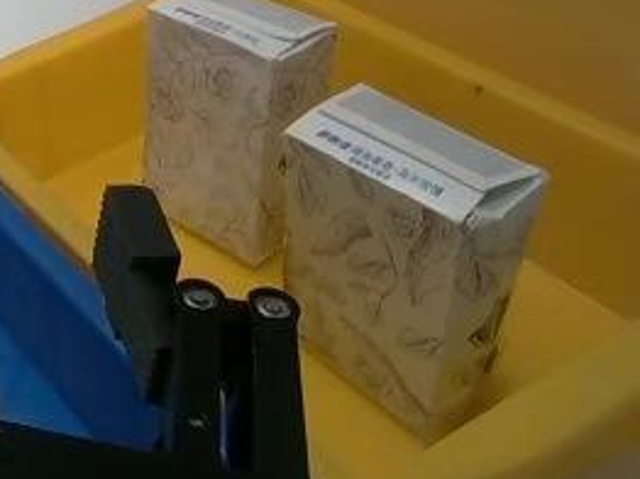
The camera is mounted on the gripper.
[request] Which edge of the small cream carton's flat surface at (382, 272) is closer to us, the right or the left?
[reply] right
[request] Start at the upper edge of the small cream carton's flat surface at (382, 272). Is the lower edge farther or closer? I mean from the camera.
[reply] farther
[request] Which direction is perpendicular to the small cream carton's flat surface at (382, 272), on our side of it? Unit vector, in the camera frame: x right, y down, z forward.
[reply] (-0.68, 0.49, -0.55)
